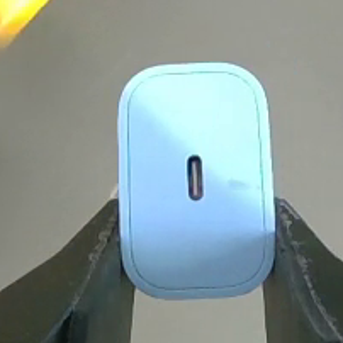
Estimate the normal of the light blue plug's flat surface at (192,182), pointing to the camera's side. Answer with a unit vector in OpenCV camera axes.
x=0.05, y=-0.08, z=-1.00

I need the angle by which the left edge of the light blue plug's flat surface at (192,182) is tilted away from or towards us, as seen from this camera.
5° towards

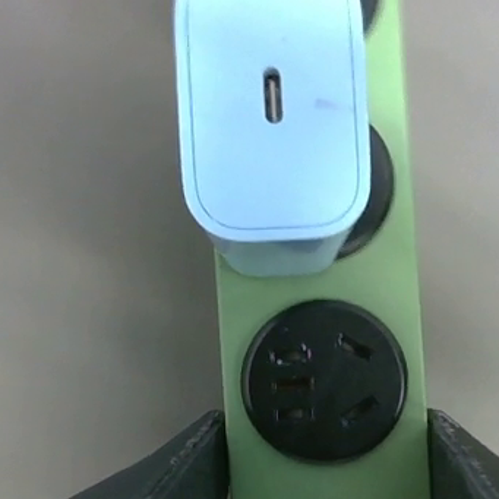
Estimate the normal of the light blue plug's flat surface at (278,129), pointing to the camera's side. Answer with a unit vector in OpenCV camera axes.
x=0.02, y=-0.12, z=-0.99

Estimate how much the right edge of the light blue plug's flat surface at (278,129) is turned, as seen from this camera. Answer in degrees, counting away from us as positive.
4

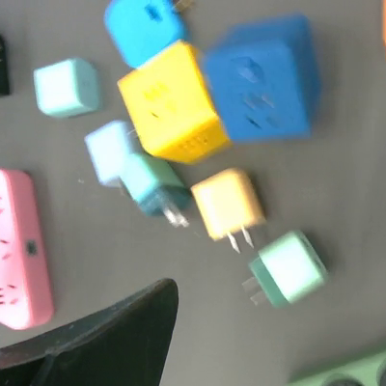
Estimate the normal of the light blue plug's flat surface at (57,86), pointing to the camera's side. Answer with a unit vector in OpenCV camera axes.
x=-0.52, y=-0.06, z=-0.85

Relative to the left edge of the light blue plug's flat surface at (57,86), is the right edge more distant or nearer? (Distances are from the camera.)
nearer

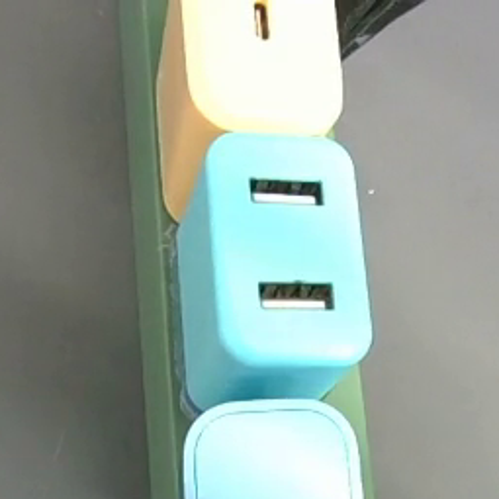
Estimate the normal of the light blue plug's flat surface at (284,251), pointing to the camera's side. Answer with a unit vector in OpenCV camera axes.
x=0.26, y=-0.41, z=-0.88

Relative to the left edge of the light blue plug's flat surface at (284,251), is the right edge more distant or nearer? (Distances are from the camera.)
more distant

